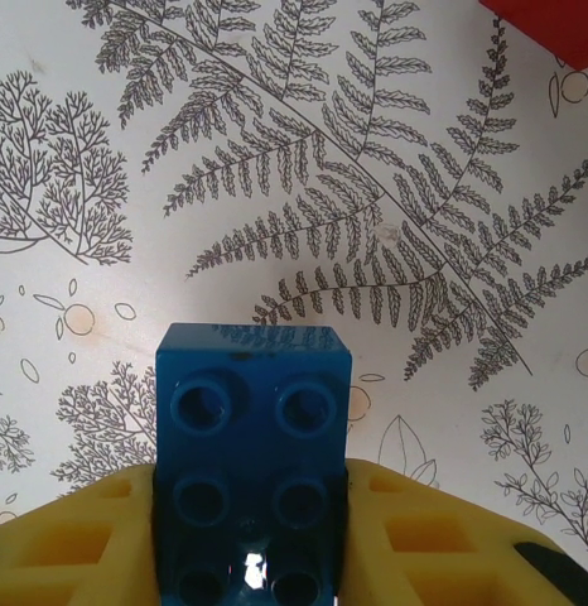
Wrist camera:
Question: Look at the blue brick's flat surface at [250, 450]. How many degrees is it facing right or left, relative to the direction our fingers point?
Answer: 1 deg left.

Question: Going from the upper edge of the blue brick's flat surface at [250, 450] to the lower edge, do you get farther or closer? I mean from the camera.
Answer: Farther.

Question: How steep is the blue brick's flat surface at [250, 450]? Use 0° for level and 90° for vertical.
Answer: 7 deg.

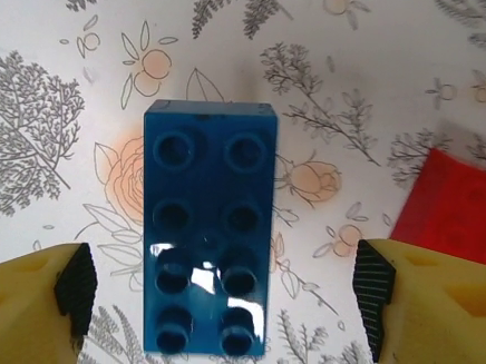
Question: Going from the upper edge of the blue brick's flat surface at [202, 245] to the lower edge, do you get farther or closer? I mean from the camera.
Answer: Farther.

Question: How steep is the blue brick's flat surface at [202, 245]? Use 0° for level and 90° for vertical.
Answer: 2 deg.

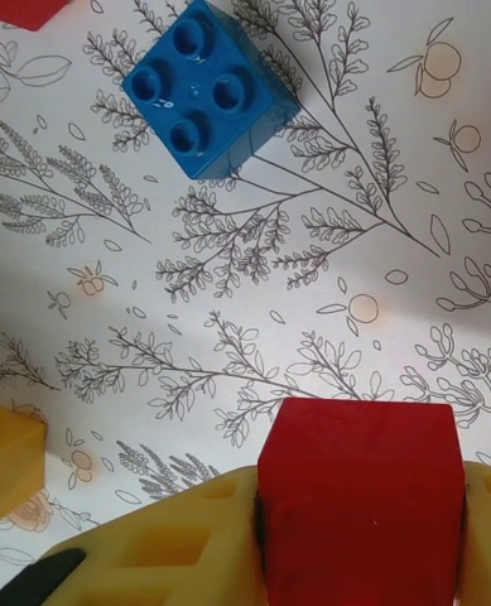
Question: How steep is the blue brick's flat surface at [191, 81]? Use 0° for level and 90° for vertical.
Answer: 0 deg.

